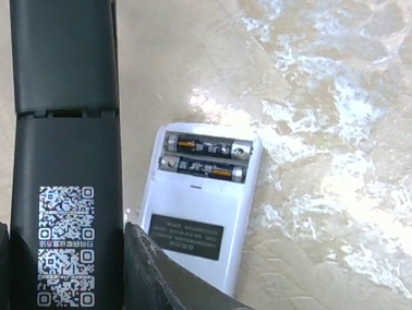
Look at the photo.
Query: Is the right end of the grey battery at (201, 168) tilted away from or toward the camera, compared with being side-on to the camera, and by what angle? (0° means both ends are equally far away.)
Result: Toward the camera by 14 degrees.
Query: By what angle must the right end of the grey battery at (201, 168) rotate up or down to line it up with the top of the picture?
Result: Turn it up by 9 degrees.
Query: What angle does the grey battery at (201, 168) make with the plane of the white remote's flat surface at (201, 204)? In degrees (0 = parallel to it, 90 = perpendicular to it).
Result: 1 degree.
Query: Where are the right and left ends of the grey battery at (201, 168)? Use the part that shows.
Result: (245, 175) and (160, 161)
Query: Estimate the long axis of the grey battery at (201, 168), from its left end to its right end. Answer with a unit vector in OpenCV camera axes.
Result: [0.96, 0.16, -0.24]
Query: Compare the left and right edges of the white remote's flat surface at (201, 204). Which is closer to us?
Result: The right edge.
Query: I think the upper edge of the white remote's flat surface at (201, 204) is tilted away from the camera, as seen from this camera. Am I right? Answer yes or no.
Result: Yes.
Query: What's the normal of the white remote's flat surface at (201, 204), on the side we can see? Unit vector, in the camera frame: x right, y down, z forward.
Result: [-0.17, -0.30, -0.94]
